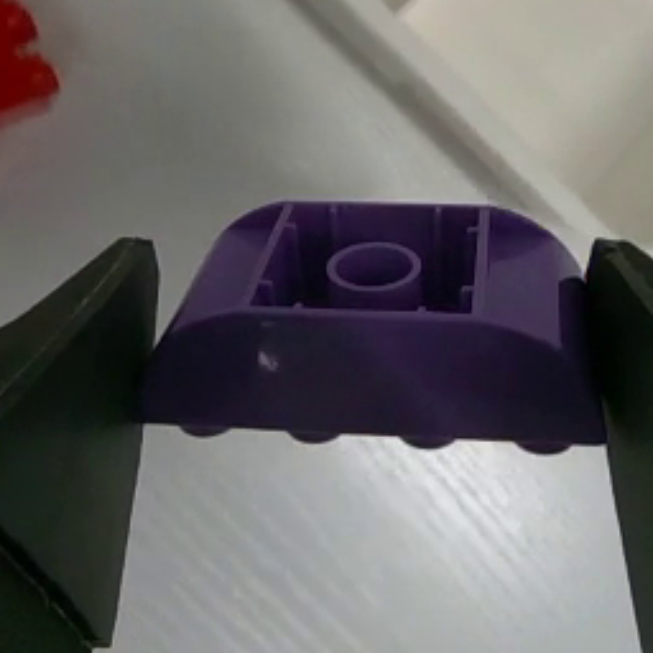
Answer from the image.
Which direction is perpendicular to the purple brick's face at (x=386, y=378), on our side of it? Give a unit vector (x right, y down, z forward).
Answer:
(-0.11, 0.45, -0.89)
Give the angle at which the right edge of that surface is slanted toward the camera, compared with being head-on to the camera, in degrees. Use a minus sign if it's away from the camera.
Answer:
4
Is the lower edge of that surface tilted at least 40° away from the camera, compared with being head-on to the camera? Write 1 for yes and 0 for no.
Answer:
0
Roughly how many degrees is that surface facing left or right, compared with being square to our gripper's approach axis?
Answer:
Left by 4°.
